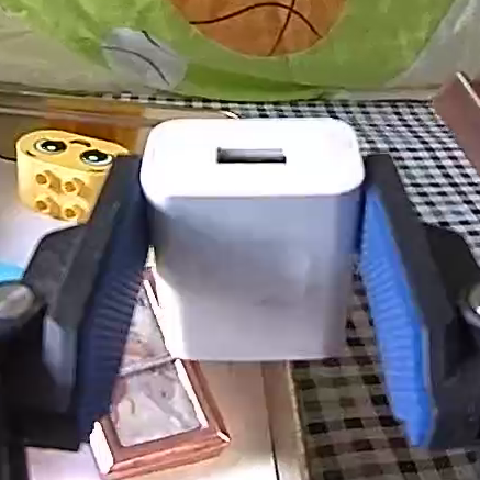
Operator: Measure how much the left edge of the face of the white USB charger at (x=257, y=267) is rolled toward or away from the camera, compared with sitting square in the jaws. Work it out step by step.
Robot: Normal (right, down, forward): (-0.01, 0.65, -0.76)
Line between the fingertips: (1.00, 0.00, 0.00)
Result: away from the camera by 1 deg
